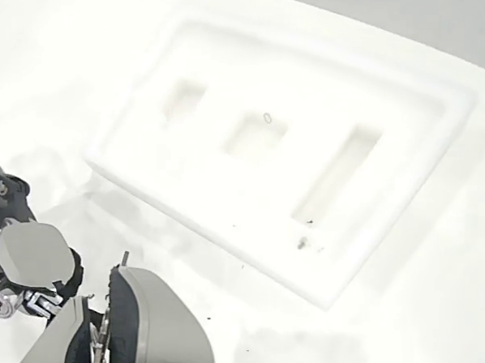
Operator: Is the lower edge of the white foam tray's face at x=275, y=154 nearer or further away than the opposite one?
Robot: nearer
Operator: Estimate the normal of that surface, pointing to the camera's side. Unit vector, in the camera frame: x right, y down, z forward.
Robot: x=-0.12, y=-0.40, z=-0.91
